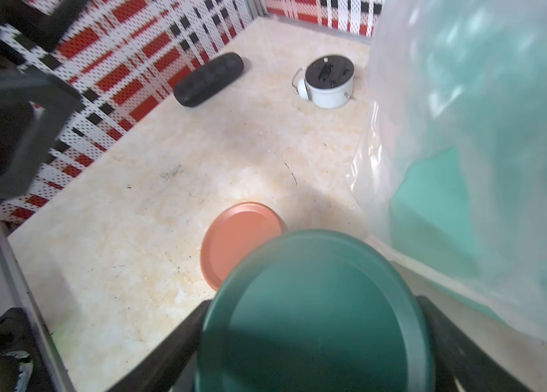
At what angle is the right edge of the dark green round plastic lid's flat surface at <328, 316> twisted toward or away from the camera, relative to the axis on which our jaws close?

toward the camera by 4°

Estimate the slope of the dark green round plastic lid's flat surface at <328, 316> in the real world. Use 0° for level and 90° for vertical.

13°

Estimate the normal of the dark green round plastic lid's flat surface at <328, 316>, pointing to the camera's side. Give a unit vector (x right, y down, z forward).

x=-0.24, y=-0.27, z=-0.93

